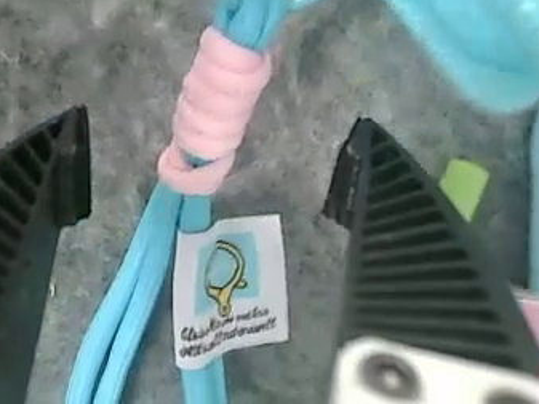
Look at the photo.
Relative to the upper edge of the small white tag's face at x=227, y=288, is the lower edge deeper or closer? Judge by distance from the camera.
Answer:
deeper
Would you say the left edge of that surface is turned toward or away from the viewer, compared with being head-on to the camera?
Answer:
toward
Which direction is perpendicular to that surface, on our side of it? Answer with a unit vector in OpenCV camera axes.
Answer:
[0.20, 0.14, -0.97]
